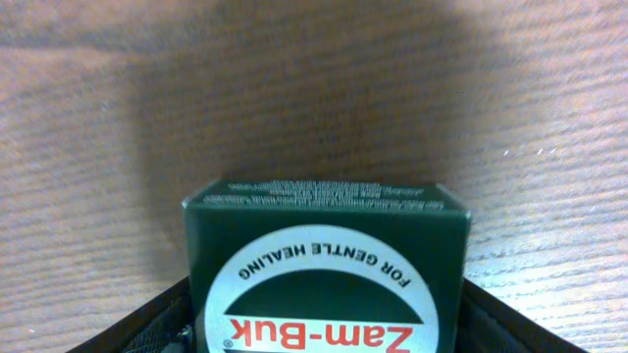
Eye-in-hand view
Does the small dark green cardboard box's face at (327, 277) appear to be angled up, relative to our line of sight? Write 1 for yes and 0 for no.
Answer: 0
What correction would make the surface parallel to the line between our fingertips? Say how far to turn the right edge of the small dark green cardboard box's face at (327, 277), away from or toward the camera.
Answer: Turn it away from the camera by 2 deg.
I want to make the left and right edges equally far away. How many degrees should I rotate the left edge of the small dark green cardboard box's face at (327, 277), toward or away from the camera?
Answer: Turn it toward the camera by 1 deg.
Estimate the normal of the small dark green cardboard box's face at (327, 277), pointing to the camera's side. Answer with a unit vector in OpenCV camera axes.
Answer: [-0.05, 0.20, -0.98]
